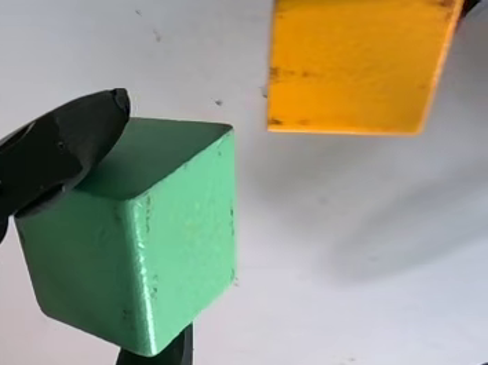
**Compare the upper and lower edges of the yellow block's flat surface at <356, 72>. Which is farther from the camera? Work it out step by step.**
Normal (right, down, forward): (-0.26, 0.54, -0.80)
Result: The lower edge

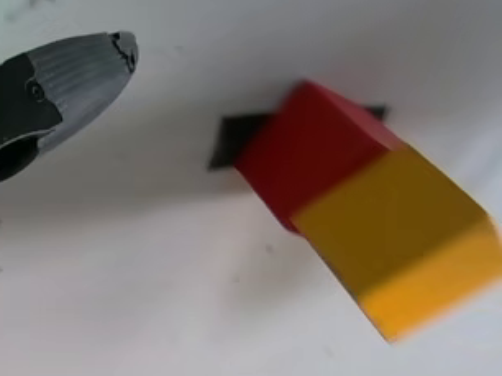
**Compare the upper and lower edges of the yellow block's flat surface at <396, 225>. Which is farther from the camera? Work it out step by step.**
Normal (right, down, forward): (-0.43, -0.39, -0.82)
Result: The upper edge

